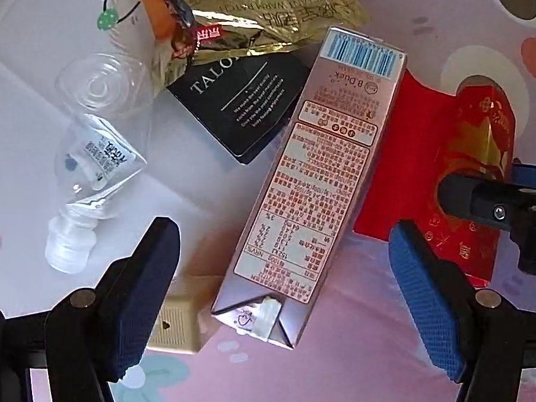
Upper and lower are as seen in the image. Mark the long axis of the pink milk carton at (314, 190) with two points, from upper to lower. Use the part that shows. (370, 37) and (252, 339)
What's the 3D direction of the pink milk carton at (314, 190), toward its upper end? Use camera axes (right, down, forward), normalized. (0.38, -0.93, 0.01)
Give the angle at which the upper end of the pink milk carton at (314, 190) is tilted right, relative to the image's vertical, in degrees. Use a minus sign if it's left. 21
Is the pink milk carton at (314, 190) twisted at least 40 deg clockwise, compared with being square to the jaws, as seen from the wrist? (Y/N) N
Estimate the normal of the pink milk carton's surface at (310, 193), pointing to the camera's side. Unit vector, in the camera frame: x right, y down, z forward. (-0.08, -0.05, -1.00)
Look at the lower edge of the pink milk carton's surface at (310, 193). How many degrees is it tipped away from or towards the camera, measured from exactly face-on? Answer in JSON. {"direction": "towards", "degrees": 4}
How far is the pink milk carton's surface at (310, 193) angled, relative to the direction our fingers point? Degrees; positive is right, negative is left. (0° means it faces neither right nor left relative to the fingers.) -4
